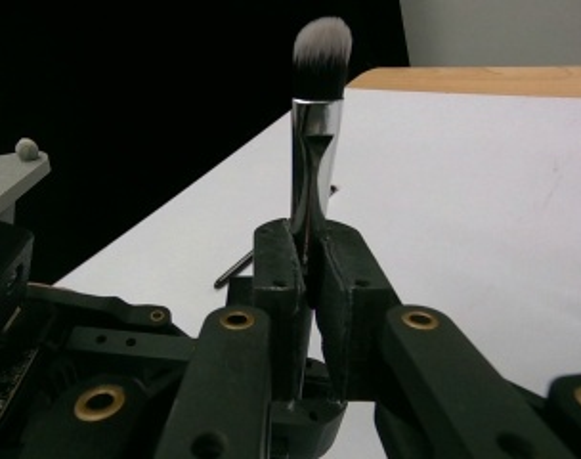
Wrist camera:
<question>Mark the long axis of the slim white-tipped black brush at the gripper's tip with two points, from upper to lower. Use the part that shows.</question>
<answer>x=325, y=17 and x=305, y=268</answer>
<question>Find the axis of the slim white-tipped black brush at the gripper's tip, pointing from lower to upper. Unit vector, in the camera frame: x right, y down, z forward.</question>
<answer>(0.05, -0.91, -0.42)</answer>
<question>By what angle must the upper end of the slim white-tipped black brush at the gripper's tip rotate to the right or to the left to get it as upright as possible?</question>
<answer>Turn it 25 degrees left</answer>
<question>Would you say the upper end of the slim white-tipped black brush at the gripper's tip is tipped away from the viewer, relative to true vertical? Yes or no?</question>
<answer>Yes</answer>
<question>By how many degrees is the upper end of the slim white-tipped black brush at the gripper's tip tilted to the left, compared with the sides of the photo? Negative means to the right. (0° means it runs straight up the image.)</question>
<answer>-4</answer>
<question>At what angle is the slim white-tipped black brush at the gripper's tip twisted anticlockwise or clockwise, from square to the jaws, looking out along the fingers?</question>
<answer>1 degree clockwise</answer>
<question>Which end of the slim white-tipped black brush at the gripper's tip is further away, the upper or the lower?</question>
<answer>Lower</answer>
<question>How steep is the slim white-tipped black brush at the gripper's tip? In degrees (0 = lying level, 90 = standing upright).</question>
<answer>62 degrees</answer>
